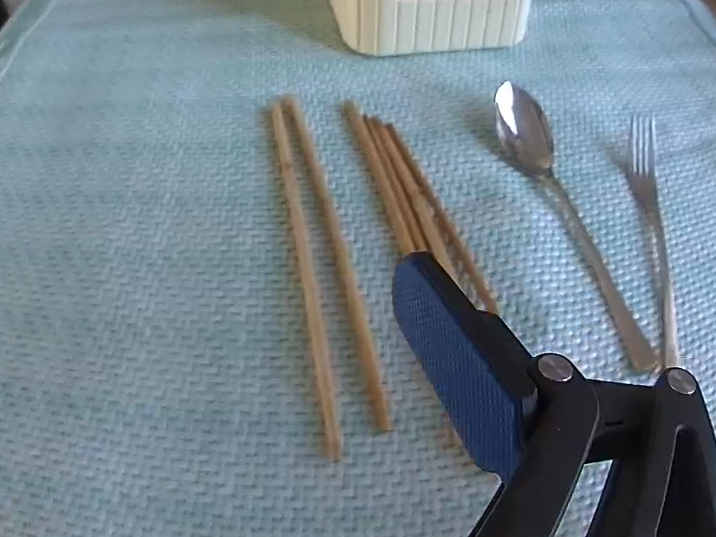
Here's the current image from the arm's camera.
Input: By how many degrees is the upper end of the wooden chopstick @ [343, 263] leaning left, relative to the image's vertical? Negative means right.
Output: 16
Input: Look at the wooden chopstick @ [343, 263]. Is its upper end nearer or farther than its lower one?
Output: Farther.
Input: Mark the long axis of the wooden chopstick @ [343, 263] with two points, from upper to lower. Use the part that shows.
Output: [291, 95] and [386, 431]
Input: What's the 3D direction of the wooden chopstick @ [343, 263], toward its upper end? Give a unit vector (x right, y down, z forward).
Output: (-0.26, -0.81, 0.52)
